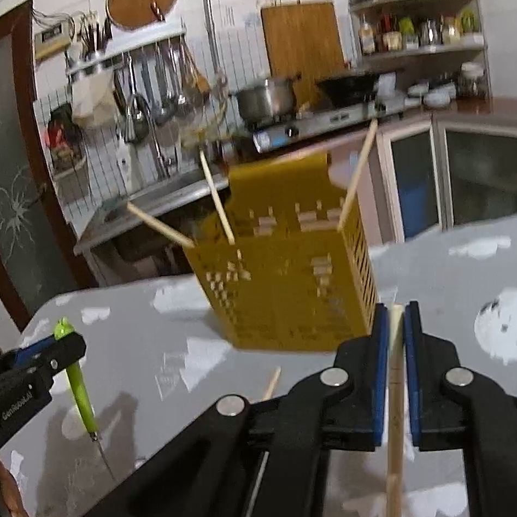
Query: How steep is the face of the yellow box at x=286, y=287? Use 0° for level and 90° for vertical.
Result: 90 degrees
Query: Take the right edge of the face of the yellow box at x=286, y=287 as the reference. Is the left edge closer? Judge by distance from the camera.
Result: no
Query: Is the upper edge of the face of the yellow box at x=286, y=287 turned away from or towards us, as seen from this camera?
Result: towards us
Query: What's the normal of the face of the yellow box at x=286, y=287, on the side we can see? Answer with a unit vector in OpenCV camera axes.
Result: [-0.37, 0.55, -0.75]
